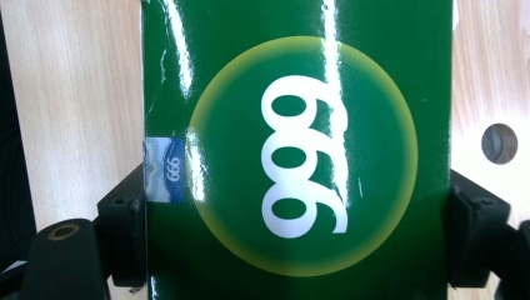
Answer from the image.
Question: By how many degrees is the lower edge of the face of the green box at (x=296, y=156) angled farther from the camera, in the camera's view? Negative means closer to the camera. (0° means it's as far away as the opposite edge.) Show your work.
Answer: Normal (right, down, forward): [0.03, 0.05, -1.00]
Result: 4

